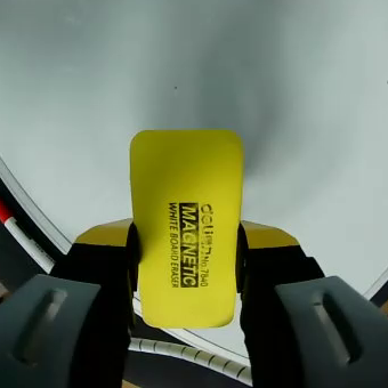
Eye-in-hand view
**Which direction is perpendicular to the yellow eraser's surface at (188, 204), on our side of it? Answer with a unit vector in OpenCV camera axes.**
[0.03, 0.17, -0.98]

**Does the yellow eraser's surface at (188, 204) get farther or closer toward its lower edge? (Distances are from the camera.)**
Farther

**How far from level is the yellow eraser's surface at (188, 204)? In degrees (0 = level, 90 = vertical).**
9 degrees

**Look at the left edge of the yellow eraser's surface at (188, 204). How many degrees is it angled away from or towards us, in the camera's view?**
Towards by 1 degree

